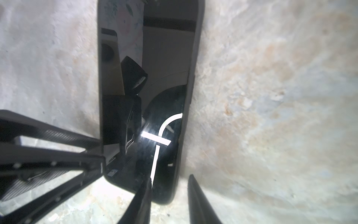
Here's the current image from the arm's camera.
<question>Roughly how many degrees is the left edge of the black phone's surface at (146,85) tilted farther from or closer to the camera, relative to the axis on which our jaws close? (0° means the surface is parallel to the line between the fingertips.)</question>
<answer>farther from the camera by 17°</answer>
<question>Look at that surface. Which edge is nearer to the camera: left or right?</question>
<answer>the right edge</answer>
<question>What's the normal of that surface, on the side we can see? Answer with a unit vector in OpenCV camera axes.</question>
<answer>(-0.22, 0.18, -0.96)</answer>
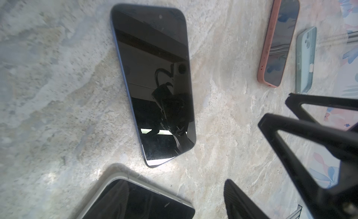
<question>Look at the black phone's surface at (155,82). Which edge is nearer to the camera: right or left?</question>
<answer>the left edge</answer>
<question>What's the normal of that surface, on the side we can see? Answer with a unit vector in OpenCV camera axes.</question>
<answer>(0.53, 0.17, -0.83)</answer>
